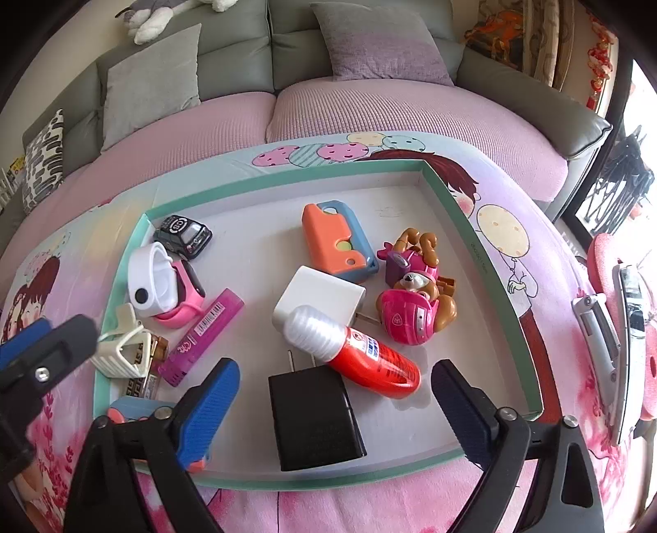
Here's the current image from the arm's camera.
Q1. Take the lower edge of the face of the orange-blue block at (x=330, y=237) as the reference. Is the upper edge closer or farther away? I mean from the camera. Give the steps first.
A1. Normal (right, down, forward): x=0.01, y=-0.58, z=-0.81
Result: farther away

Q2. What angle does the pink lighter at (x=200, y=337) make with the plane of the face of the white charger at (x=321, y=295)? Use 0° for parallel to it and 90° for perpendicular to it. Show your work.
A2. Ends: lower (x=165, y=381); upper (x=237, y=294)
Axis, upper to lower (right, down, forward): x=-0.59, y=0.69, z=-0.42
Other normal: x=-0.05, y=-0.59, z=-0.81
Result: 2°

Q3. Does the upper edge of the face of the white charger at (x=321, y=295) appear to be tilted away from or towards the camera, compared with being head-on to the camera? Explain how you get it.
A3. Normal (right, down, forward): x=-0.05, y=-0.59, z=-0.81
Result: away from the camera

